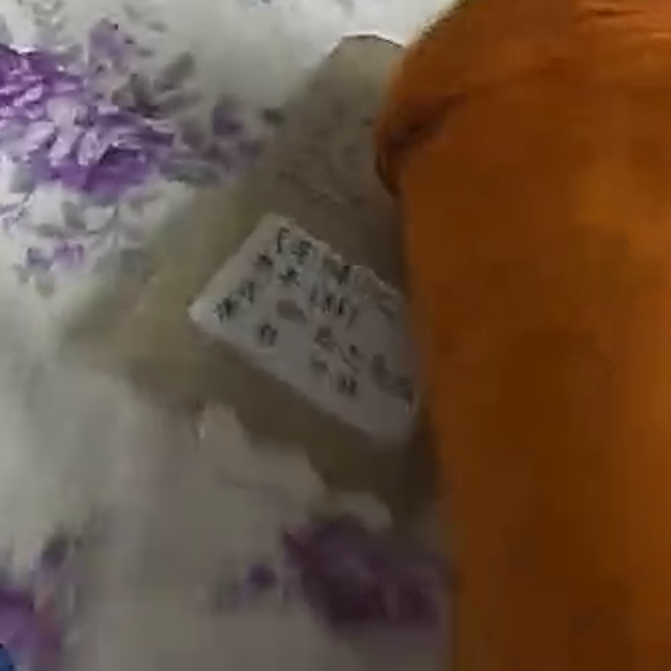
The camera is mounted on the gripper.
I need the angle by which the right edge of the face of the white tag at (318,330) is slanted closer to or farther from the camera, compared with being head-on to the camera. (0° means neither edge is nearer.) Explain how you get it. Normal (right, down, forward): x=0.11, y=-0.58, z=-0.81
Result: 7 deg farther.
